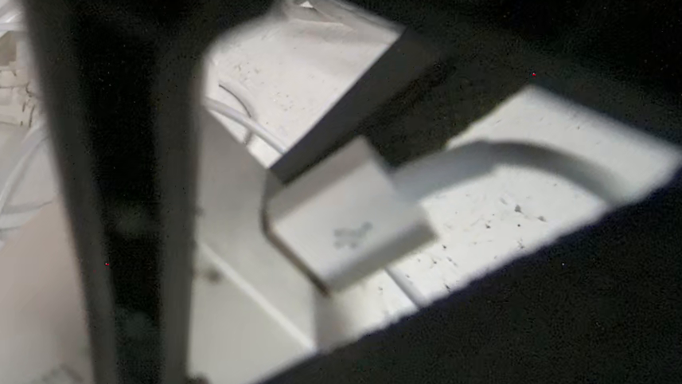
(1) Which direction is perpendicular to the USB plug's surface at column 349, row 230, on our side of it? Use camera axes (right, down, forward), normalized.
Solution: (0.20, 0.41, -0.89)
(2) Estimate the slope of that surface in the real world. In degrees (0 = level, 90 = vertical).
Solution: 53 degrees
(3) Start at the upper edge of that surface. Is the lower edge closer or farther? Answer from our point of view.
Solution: farther
